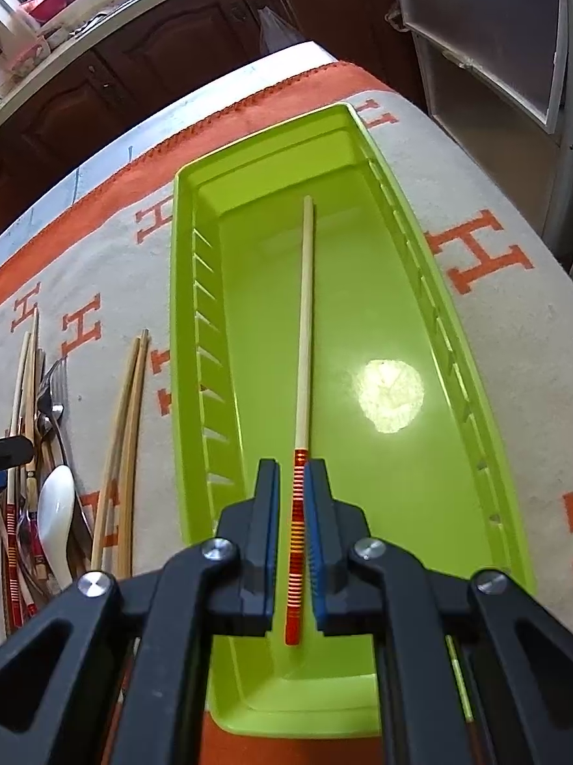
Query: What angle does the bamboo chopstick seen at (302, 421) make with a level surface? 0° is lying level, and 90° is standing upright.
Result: 0 degrees
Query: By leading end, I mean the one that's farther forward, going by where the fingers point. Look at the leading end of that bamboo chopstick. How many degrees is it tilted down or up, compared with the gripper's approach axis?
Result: up by 54 degrees
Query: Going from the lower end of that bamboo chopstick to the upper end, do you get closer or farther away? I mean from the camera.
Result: farther away
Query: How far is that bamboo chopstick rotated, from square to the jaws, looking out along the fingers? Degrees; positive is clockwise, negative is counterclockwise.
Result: 3
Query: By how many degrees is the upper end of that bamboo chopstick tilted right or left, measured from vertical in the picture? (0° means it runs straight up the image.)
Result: right by 2 degrees
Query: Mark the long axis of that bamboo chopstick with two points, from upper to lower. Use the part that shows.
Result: (309, 195) and (291, 645)
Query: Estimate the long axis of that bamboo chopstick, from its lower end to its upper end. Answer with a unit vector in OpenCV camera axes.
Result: x=0.05, y=-0.94, z=0.33
